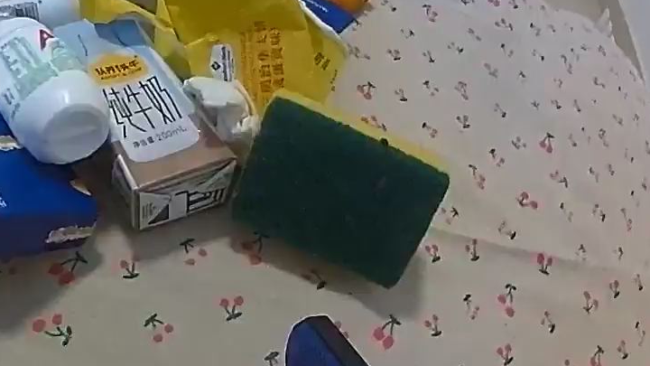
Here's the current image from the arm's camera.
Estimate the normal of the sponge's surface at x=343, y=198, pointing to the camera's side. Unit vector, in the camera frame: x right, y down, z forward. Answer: x=-0.04, y=0.35, z=-0.94
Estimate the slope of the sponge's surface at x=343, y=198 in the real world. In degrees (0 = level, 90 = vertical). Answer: 62°
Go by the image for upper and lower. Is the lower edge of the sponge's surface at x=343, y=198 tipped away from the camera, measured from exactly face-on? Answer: yes
